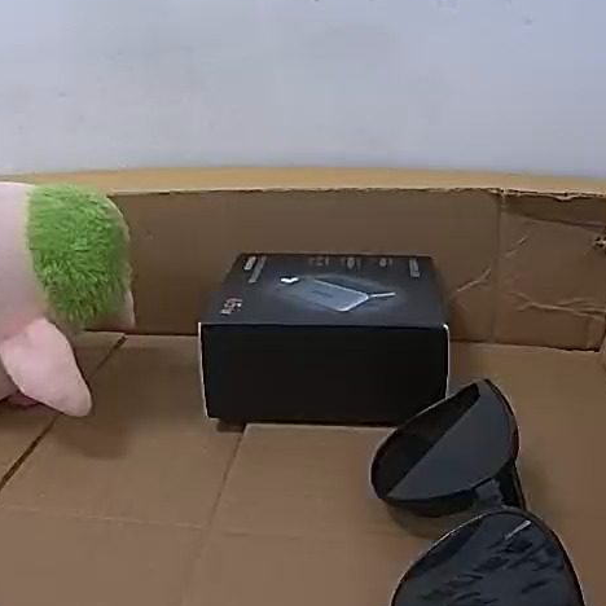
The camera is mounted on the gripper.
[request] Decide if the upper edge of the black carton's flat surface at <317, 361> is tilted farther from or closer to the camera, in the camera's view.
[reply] Closer to the camera
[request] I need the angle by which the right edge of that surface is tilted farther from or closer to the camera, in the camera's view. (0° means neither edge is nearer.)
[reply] Closer to the camera by 6°
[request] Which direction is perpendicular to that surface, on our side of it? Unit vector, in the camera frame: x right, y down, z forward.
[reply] [-0.12, 0.32, -0.94]
